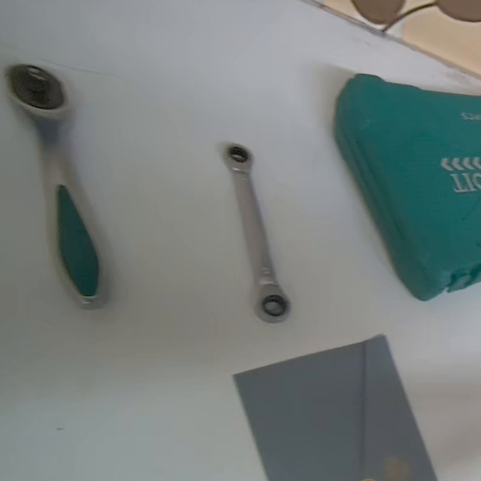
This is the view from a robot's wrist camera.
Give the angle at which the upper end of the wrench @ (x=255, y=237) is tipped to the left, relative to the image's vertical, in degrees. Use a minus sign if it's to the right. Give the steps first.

Ends: upper (x=234, y=144); lower (x=275, y=322)
Result: 13

